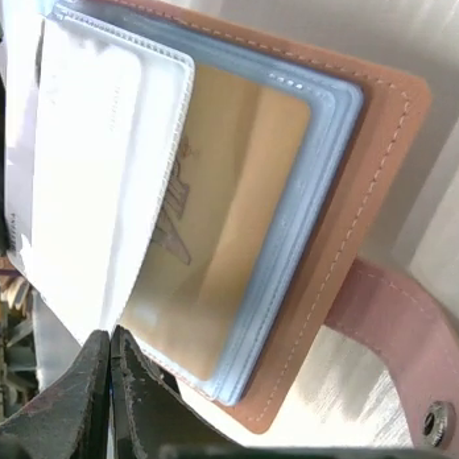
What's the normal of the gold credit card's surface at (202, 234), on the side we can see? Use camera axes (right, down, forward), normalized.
(-0.51, 0.16, -0.85)

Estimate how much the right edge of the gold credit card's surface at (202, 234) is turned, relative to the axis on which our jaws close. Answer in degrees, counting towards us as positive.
42

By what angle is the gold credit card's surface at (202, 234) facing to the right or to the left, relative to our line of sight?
to the left by 34°

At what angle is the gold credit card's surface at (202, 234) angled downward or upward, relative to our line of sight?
downward by 12°

